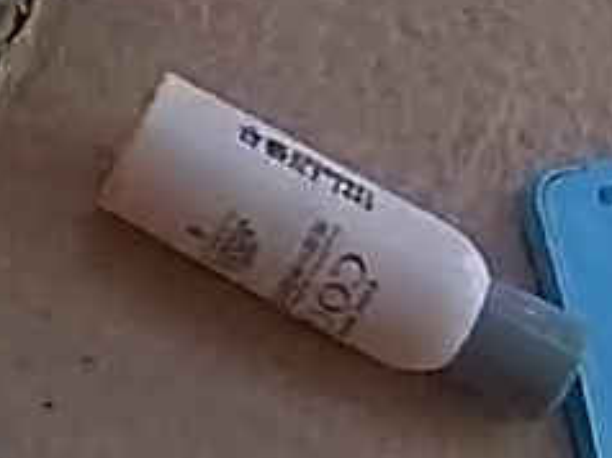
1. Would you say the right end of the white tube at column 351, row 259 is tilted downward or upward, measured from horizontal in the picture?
downward
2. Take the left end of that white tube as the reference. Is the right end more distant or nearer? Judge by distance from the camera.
more distant
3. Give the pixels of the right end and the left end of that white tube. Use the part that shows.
column 568, row 386 and column 131, row 133
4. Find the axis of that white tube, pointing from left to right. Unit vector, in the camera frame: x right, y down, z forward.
(0.86, 0.48, 0.16)
